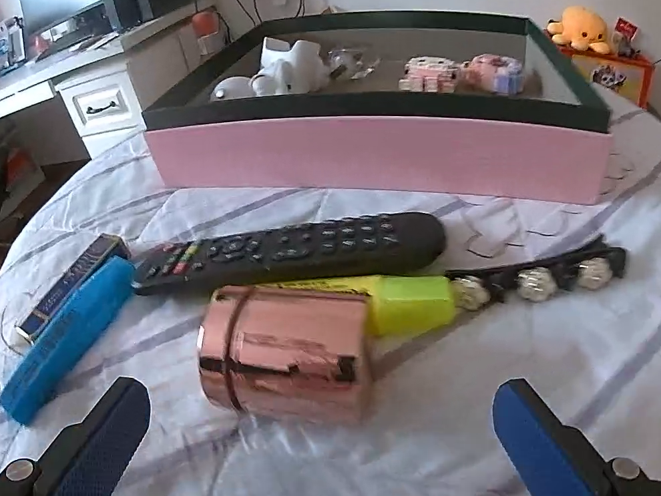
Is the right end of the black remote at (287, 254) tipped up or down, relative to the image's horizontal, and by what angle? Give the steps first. Ends: right (445, 236); left (130, 274)
Result: 7 deg up
